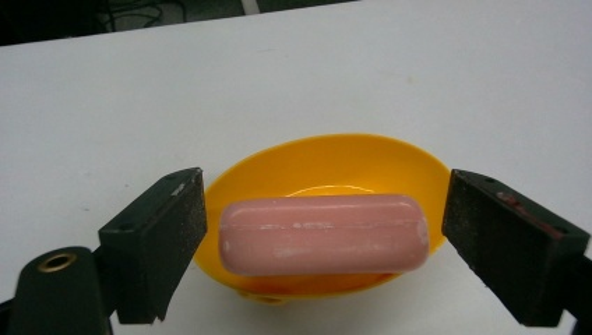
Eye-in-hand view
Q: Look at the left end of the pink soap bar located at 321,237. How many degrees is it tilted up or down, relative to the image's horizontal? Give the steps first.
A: Ends: left 219,237; right 427,236
Result: 0°
